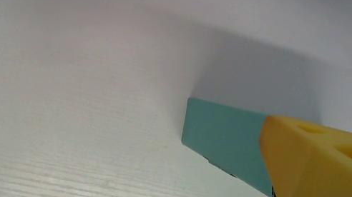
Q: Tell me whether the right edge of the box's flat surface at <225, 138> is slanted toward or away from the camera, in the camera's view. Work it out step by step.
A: Normal (right, down, forward): x=-0.88, y=-0.25, z=-0.41
Result: Toward the camera
